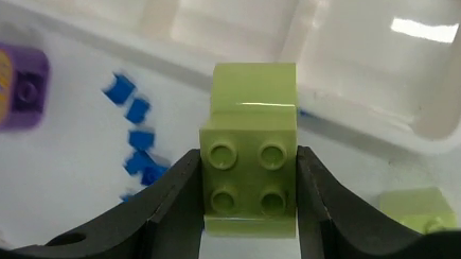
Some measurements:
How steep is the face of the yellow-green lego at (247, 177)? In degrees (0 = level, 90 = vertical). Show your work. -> Normal (right, down, forward): (-0.12, 0.20, -0.97)
Up: (-0.35, 0.05, -0.94)
Result: 15 degrees
